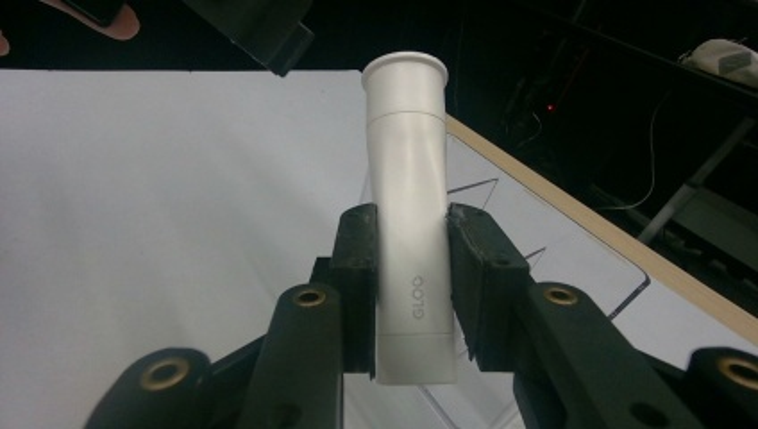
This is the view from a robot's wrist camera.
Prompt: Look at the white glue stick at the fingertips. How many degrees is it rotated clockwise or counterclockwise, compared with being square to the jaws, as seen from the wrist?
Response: counterclockwise by 2 degrees

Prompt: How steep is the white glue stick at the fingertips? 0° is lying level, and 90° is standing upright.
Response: 33 degrees

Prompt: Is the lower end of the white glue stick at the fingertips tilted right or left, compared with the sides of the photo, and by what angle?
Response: right by 3 degrees

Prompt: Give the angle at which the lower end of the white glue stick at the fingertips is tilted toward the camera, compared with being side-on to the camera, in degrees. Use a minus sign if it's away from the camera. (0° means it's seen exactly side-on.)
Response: 20

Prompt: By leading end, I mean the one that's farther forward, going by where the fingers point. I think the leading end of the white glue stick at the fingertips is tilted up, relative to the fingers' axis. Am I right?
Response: yep

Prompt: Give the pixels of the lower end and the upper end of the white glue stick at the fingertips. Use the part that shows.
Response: (418, 383) and (401, 52)

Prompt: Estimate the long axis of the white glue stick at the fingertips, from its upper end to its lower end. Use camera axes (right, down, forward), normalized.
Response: x=0.02, y=0.95, z=-0.30

